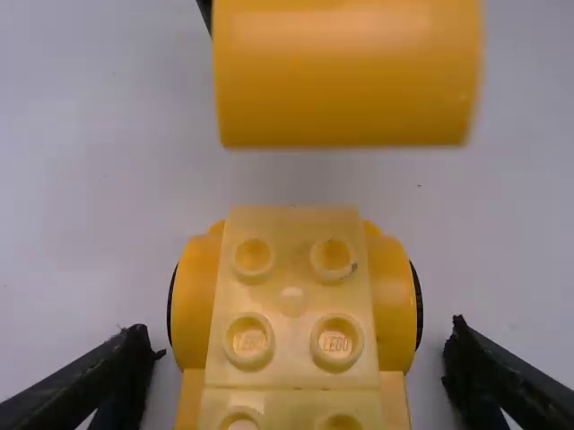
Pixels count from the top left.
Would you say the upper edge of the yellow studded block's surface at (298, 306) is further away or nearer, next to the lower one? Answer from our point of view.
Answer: Further away
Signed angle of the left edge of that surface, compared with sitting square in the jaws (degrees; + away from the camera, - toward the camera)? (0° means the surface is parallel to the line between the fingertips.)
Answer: 0
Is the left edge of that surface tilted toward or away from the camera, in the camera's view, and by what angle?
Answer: 0 degrees
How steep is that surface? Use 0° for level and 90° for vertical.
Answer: 2 degrees
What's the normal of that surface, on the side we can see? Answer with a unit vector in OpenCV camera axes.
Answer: x=-0.03, y=-0.53, z=-0.85
